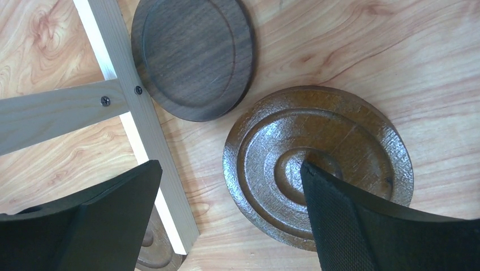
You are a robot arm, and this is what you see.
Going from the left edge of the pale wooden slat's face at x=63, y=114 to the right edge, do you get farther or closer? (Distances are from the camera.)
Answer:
farther
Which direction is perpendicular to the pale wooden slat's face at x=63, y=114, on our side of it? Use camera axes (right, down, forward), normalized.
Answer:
[0.91, -0.07, -0.42]
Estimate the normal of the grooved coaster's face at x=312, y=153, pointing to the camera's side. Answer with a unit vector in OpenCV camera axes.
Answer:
[-0.34, 0.34, -0.88]
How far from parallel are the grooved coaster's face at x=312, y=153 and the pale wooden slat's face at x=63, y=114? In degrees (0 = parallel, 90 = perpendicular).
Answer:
88°
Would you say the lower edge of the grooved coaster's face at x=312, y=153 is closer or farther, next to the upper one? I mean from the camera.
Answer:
farther
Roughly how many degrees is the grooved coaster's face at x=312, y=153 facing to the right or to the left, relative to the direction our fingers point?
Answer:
23° to the left
